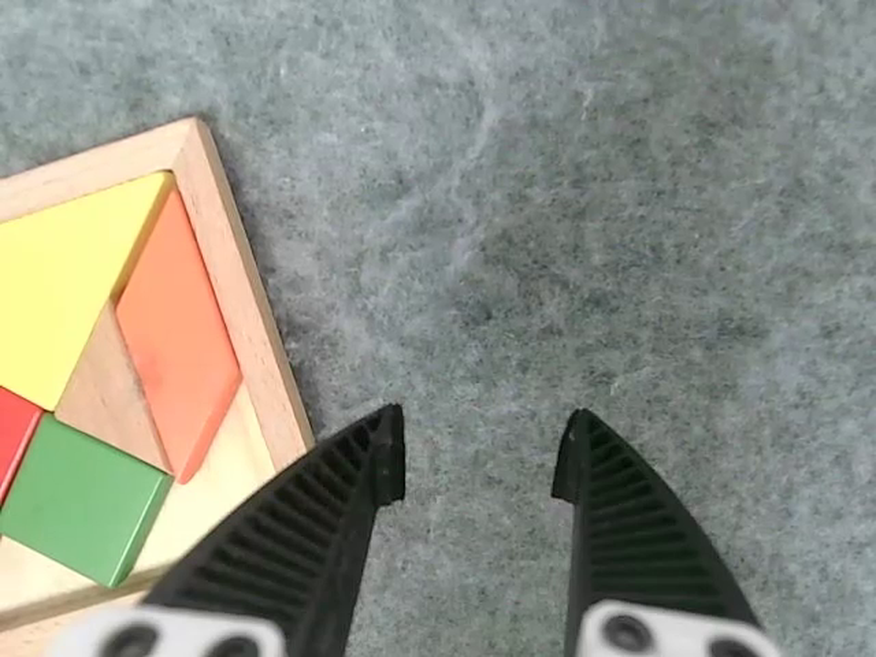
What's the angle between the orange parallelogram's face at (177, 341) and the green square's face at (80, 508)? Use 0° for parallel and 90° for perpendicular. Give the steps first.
Normal (right, down, forward): [-0.02, 0.13, -0.99]
Other normal: [-0.03, 0.10, -0.99]
Result: 1°

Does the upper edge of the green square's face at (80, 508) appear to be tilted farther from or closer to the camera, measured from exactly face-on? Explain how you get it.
Normal (right, down, forward): [-0.03, 0.10, -0.99]
Result: closer to the camera

